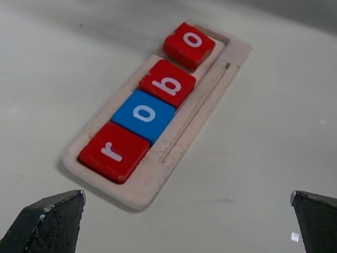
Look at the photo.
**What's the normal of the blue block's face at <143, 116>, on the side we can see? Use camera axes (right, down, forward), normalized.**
(0.15, -0.60, -0.78)

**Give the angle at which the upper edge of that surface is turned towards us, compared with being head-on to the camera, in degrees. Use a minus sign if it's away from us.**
-39

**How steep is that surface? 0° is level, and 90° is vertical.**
1 degree.

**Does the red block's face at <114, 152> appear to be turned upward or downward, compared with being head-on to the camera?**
Up.

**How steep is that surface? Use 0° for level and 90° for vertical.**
1 degree.

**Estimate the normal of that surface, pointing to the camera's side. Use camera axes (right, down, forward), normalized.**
(0.16, -0.60, -0.79)

